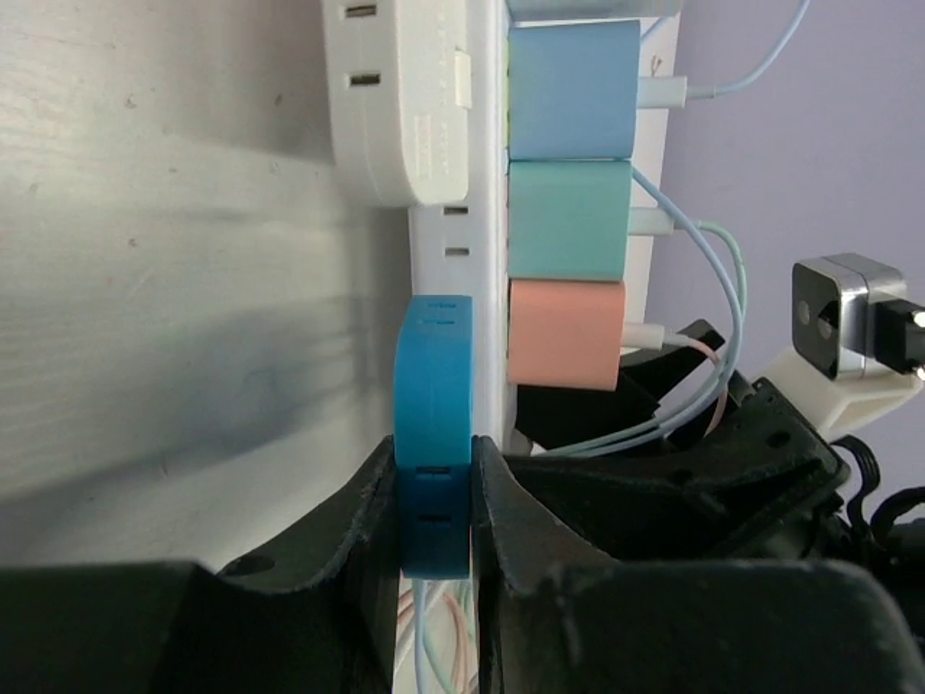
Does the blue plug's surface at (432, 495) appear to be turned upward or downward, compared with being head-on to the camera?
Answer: Downward
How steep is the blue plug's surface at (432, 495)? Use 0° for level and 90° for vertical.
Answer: 58°
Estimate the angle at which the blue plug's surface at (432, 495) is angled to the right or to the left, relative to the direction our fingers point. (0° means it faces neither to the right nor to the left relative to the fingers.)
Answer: 3° to the right
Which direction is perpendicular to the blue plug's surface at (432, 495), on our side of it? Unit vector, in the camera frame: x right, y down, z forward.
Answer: [0.03, 0.20, -0.98]
